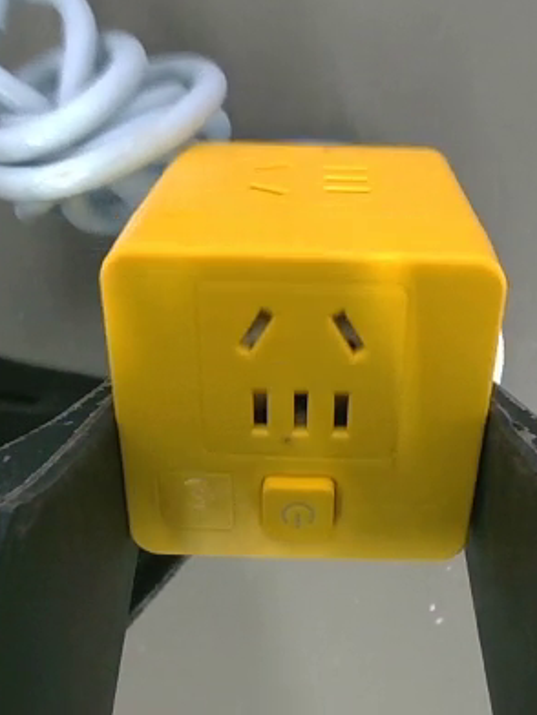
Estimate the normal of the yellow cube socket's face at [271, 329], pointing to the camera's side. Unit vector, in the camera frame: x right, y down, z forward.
x=-0.04, y=0.45, z=-0.89
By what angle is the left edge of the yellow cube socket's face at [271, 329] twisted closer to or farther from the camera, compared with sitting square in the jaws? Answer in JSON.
{"direction": "closer", "degrees": 1}
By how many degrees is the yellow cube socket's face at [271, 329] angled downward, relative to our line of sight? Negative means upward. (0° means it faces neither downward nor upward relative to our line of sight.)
24
